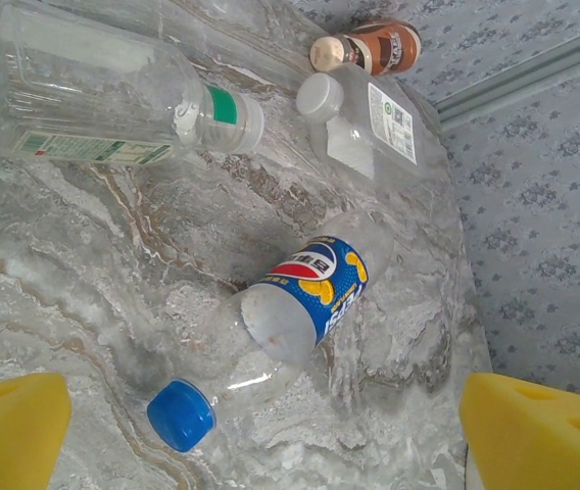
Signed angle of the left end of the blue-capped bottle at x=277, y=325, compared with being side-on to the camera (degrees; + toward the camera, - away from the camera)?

40

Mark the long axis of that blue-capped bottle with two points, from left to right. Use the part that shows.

x=160, y=437 and x=386, y=219

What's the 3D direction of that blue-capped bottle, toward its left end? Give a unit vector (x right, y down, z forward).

x=-0.58, y=0.45, z=-0.68

